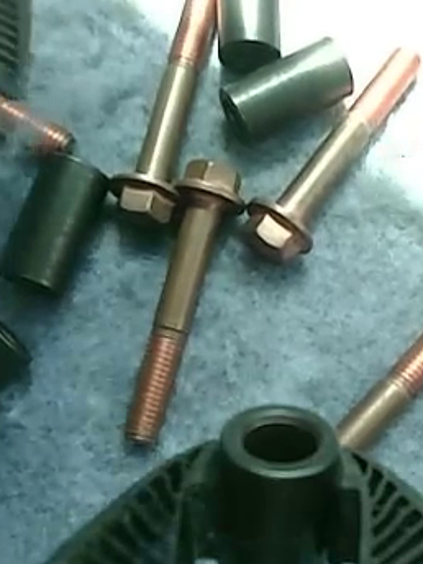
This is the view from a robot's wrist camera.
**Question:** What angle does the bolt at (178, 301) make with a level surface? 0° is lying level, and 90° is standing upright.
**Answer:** 4°

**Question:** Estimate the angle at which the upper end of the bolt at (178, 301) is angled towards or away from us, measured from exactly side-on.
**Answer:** Away from us by 8°

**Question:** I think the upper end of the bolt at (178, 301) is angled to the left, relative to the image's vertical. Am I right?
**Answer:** No

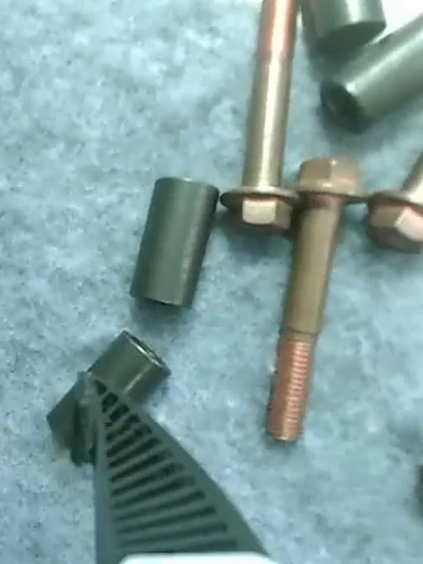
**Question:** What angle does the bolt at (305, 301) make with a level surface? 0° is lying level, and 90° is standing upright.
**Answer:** 4°

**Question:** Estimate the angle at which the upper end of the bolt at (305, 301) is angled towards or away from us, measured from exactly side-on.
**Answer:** Towards us by 1°

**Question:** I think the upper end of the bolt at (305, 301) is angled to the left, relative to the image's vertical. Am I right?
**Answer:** No

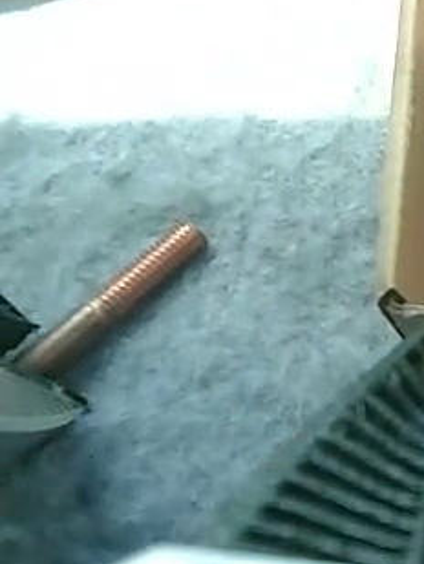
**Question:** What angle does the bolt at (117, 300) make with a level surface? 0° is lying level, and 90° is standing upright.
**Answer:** 1°

